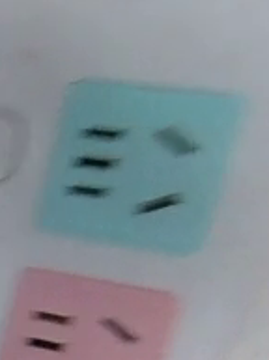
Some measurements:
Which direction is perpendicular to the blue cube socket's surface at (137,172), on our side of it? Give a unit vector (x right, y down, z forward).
x=0.09, y=-0.04, z=-0.99
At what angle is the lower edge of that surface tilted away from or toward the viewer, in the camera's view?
Toward the viewer by 3 deg
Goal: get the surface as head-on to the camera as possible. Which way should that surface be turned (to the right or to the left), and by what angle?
Turn it to the left by 5 deg
